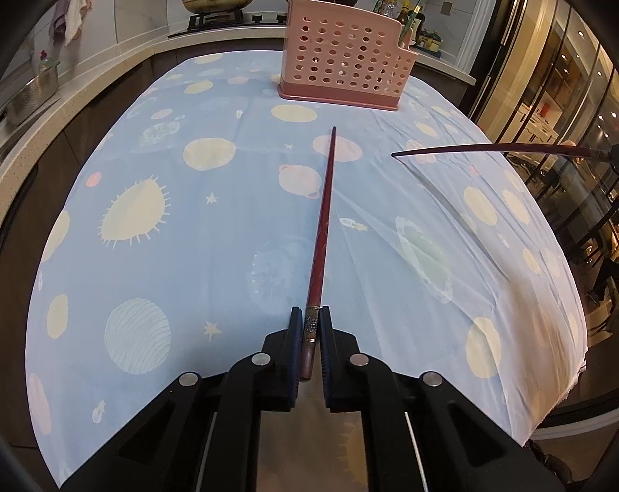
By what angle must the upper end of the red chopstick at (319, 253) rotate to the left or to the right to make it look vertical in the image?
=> turn it left by 7 deg
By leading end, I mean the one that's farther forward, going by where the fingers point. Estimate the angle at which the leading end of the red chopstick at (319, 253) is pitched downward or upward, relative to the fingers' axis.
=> up by 41 deg
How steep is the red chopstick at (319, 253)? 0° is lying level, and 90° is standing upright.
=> 2 deg
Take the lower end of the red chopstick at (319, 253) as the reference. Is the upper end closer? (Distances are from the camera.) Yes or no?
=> no
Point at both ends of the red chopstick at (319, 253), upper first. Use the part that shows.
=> (334, 126) and (303, 380)
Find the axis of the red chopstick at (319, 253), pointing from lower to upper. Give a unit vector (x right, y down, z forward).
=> (0.12, -0.81, 0.57)
